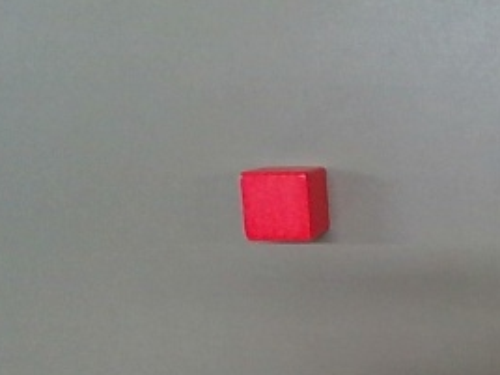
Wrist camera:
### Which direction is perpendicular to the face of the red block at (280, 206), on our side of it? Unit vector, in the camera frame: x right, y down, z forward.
(-0.35, 0.10, -0.93)

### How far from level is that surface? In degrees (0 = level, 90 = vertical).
1°

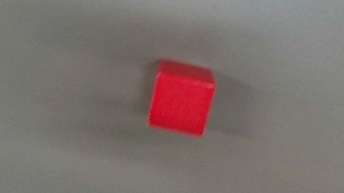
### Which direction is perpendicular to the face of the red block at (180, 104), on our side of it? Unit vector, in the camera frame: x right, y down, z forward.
(-0.01, 0.31, -0.95)

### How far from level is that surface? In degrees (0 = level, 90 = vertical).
1°

